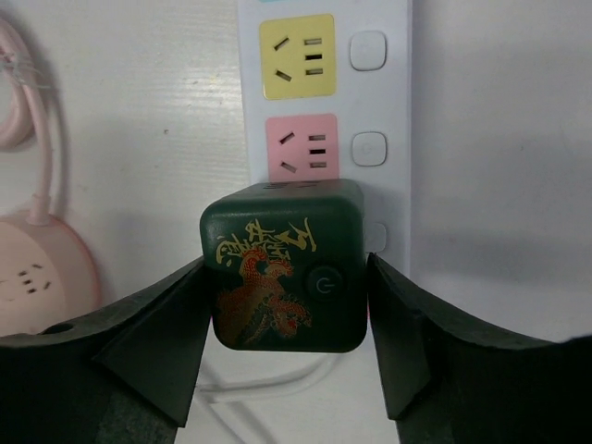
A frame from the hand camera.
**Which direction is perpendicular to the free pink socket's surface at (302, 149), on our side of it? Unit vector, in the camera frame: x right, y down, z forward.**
[-0.24, 0.23, -0.94]

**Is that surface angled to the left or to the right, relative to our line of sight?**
to the left

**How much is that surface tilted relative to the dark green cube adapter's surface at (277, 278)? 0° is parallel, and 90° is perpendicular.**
5 degrees

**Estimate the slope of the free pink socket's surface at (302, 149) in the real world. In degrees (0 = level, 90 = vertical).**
1 degree

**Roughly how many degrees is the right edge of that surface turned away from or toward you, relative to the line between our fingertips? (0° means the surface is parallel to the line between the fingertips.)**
12 degrees toward me

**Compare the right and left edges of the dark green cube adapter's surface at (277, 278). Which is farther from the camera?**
the left edge

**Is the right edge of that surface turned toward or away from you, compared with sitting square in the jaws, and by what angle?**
8 degrees toward me

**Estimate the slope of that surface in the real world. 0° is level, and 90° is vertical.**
6 degrees

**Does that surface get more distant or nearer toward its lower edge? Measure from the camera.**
more distant

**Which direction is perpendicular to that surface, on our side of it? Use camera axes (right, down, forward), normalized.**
[-0.16, 0.19, -0.97]

